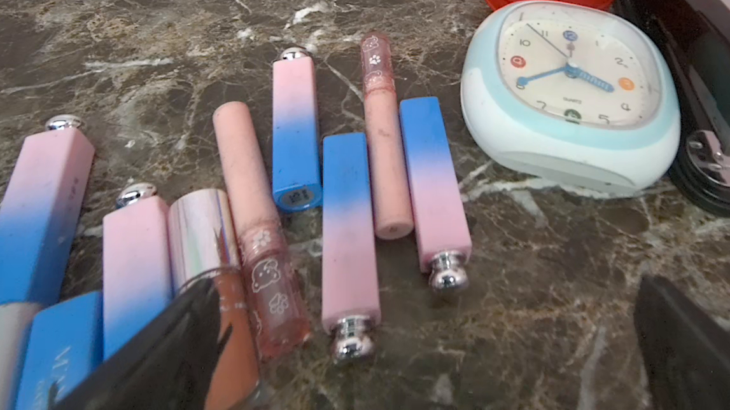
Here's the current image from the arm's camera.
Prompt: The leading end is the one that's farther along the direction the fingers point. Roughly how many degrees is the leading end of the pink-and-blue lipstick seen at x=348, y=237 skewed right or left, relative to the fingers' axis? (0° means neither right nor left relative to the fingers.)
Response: 10 degrees left.

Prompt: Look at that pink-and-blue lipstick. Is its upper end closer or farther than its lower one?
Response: Farther.

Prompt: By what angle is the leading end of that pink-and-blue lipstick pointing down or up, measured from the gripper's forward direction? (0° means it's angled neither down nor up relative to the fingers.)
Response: 18 degrees up.

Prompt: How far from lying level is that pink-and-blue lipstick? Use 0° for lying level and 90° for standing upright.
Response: 2 degrees.

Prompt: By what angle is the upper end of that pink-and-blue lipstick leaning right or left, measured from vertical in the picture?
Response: 1 degree left.

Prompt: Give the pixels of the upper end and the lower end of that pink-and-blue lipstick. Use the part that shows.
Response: x=346, y=134 and x=351, y=360

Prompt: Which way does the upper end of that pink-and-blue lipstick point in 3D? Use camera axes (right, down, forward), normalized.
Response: (-0.07, -0.90, 0.42)

